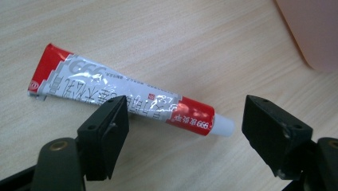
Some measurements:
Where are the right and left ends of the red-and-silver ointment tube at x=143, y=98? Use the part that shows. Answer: x=233, y=128 and x=37, y=63
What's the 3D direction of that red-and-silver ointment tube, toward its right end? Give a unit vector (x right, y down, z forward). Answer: [0.95, 0.32, 0.08]
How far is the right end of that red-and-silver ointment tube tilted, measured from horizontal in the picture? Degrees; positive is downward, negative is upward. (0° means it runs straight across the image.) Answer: 18
